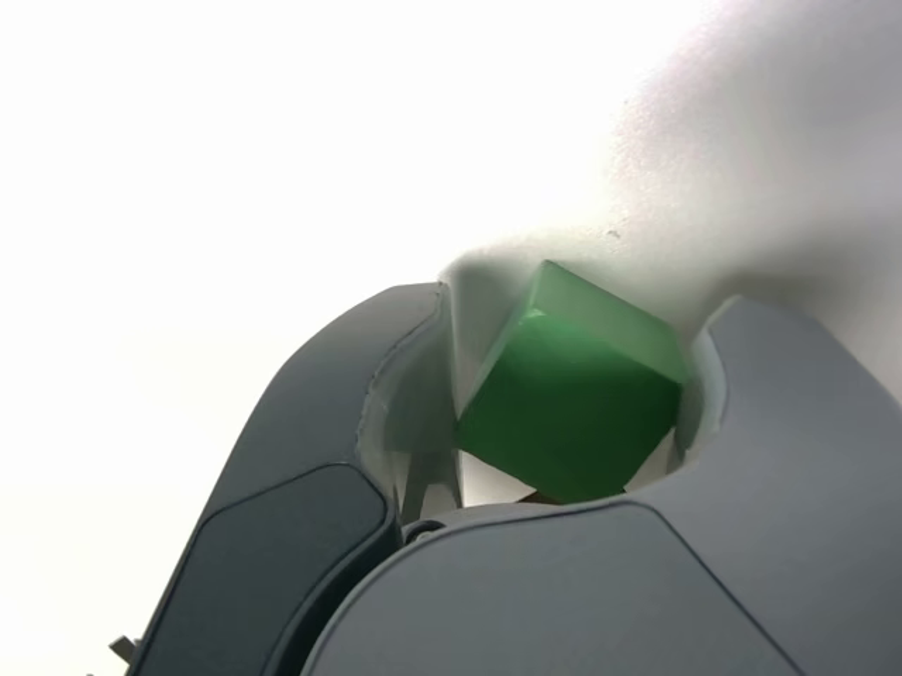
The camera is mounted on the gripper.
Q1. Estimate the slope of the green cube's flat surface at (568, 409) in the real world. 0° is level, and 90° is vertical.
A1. 6°.

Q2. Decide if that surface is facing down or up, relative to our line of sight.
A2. Down.

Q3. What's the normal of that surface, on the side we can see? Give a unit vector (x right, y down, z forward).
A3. [-0.22, 0.32, -0.92]

